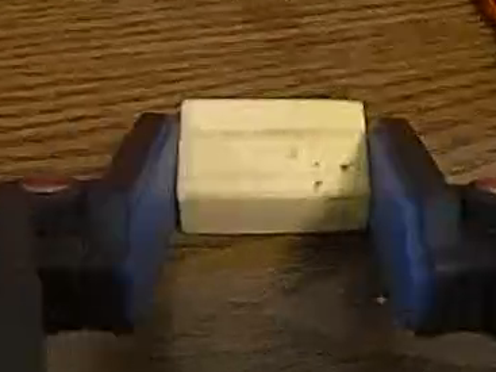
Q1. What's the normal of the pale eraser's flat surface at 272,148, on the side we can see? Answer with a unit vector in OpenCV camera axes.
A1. x=0.02, y=-0.56, z=-0.83

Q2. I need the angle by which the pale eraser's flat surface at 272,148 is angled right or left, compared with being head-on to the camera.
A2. 3 degrees right.

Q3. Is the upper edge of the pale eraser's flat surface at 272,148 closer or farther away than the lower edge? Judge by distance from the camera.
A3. Farther away.

